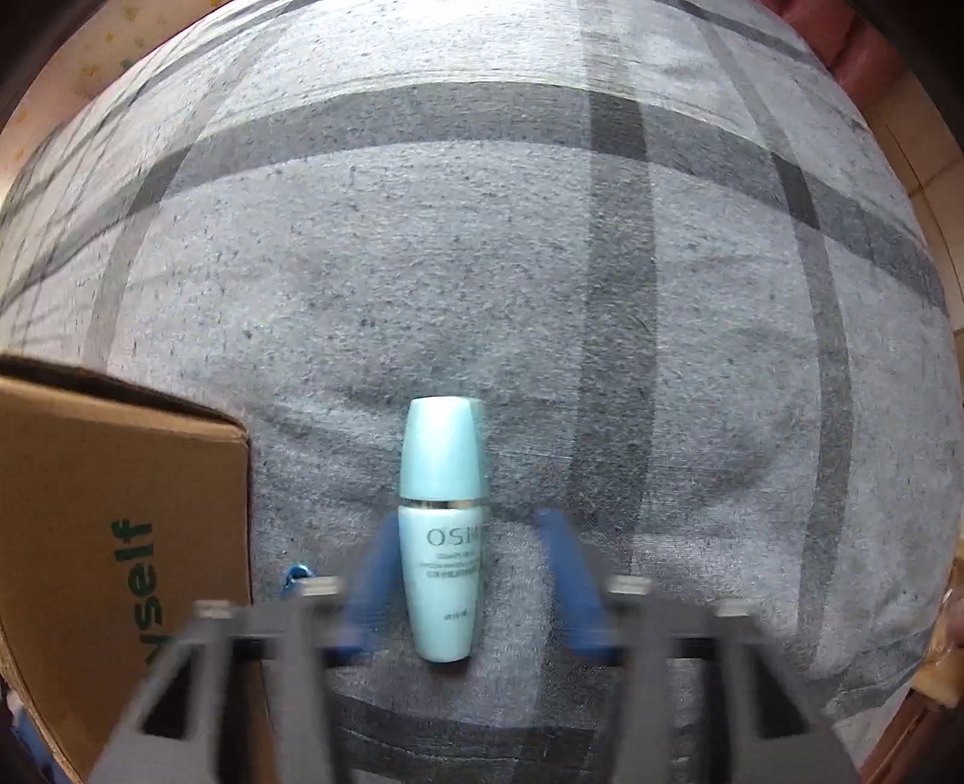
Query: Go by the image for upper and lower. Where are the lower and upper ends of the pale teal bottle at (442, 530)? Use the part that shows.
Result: (447, 662) and (440, 396)
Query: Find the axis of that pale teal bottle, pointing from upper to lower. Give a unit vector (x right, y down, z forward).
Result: x=0.02, y=0.99, z=-0.17
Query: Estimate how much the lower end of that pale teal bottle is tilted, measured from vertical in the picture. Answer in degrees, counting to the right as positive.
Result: 2
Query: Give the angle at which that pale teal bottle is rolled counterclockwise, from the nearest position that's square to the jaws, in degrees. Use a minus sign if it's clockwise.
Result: 1
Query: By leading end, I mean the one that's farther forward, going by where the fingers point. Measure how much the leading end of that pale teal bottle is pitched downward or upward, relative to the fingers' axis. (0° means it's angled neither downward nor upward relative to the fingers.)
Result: 69 deg up.
